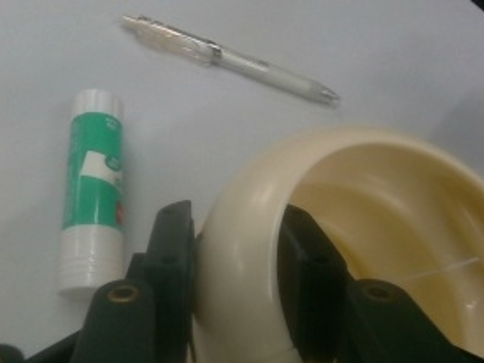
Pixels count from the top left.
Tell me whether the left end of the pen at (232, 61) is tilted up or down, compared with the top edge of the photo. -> up
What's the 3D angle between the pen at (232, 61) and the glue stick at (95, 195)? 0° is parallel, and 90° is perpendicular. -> 76°
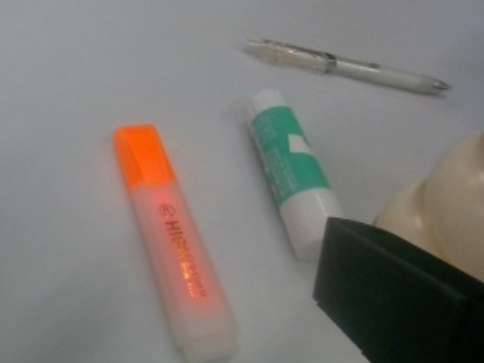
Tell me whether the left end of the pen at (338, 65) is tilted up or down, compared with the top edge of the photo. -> up
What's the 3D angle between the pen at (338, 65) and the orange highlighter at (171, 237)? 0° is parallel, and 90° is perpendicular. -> 67°
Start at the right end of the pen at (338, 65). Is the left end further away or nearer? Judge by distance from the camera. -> nearer
